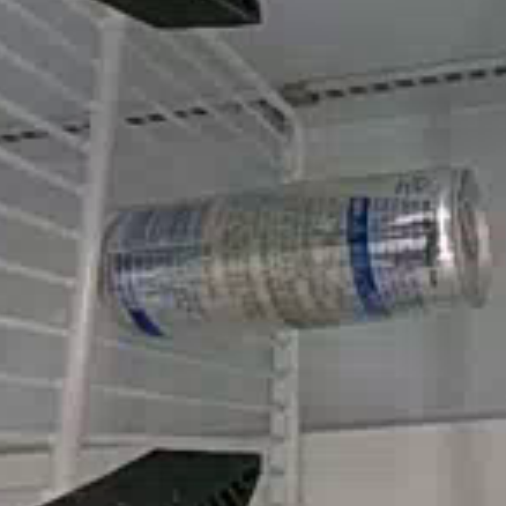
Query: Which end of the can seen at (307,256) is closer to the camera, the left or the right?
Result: Right
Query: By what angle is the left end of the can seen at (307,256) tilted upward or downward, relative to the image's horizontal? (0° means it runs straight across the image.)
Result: 7° down
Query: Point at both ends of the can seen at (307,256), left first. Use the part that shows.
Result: (99,281) and (489,234)
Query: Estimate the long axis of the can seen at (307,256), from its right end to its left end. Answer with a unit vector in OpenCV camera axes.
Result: x=-0.89, y=0.11, z=0.45
